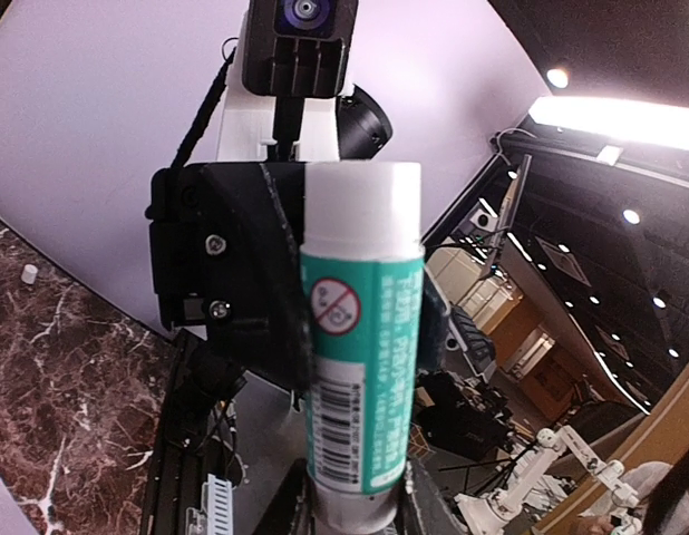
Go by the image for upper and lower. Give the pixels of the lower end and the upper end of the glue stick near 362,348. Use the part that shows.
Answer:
361,534 and 361,162
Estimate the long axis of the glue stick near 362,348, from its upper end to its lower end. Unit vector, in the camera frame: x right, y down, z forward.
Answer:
(0.02, 0.97, 0.23)
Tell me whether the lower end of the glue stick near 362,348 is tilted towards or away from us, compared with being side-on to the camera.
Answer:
Away from us
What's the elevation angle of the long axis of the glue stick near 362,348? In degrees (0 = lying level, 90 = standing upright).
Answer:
48°
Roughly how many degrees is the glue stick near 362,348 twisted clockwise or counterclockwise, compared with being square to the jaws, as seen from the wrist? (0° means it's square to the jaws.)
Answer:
1° clockwise
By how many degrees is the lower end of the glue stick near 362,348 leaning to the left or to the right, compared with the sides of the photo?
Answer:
0°
